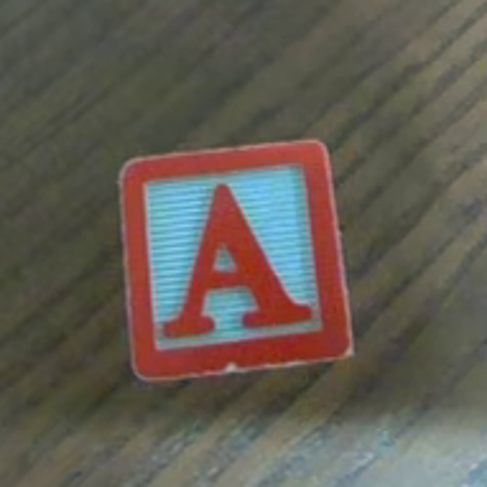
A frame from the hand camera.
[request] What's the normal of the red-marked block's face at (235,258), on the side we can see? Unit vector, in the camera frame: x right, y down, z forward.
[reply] x=-0.04, y=-0.01, z=-1.00
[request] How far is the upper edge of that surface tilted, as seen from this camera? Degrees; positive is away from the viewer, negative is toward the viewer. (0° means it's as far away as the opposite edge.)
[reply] 0
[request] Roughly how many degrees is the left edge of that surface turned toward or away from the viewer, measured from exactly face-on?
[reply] Away from the viewer by 3 deg.
